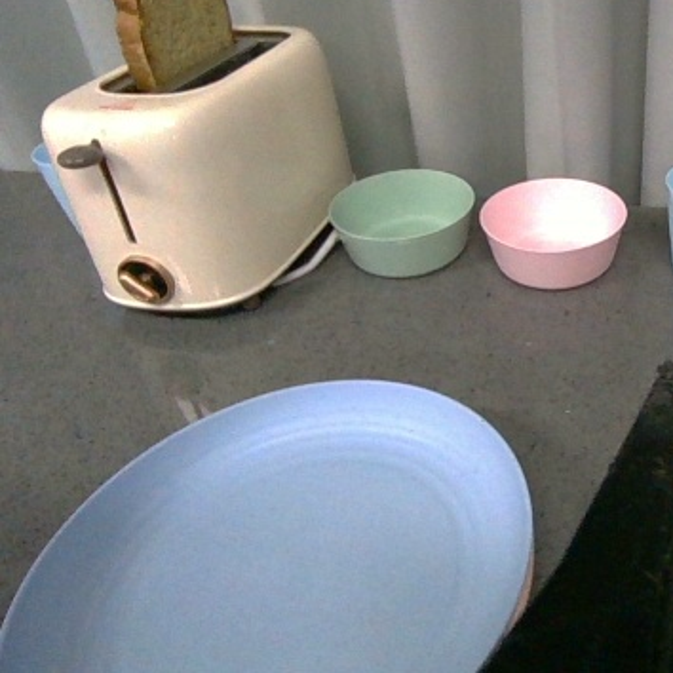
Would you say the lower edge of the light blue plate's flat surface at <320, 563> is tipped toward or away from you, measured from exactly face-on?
Toward.
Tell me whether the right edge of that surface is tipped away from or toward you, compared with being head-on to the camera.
Toward.
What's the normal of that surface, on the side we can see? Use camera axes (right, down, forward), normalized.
(-0.18, -0.77, -0.62)
